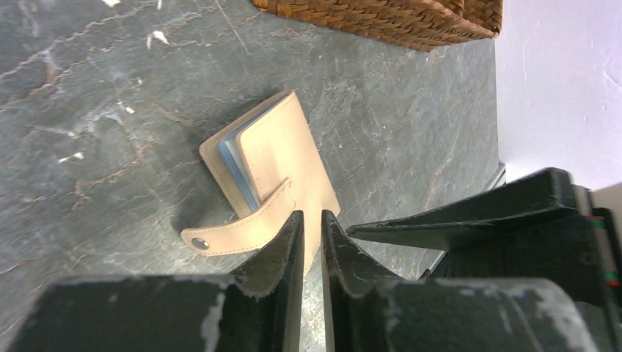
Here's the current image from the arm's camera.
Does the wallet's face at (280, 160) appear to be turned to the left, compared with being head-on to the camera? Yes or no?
No

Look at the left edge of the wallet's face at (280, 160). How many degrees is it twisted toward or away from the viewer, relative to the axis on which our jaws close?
Toward the viewer by 58°

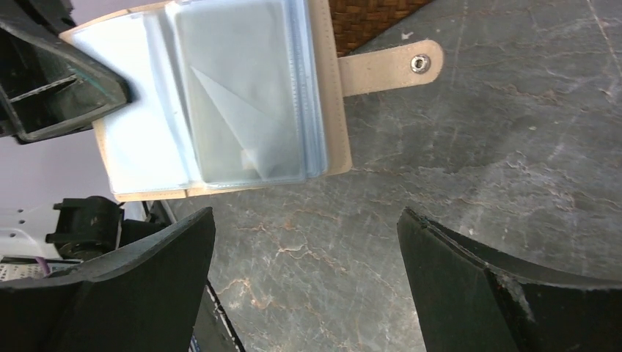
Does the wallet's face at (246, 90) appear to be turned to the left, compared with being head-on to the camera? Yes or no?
Yes

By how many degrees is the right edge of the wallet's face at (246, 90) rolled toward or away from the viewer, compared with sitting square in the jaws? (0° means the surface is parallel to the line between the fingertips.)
Toward the viewer by 6°

